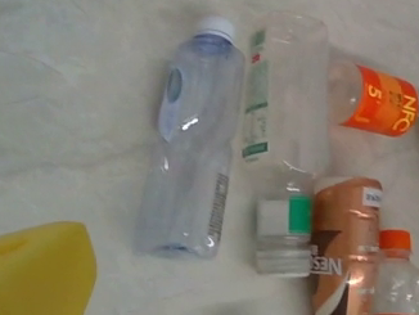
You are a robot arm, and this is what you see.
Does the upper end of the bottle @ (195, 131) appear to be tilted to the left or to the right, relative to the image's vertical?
Right
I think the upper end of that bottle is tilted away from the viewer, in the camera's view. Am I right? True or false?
True
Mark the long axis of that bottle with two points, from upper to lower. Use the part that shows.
(214, 16) and (175, 256)
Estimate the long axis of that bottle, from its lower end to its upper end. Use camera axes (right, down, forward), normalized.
(0.11, -0.94, 0.32)
